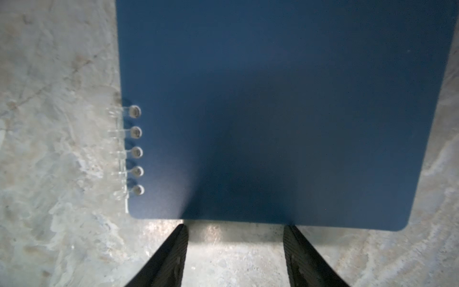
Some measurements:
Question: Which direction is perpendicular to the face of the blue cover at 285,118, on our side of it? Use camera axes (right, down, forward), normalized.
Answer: [-0.02, 0.17, -0.99]

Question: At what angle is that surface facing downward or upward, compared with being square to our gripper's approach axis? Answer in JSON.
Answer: {"direction": "up", "degrees": 17}

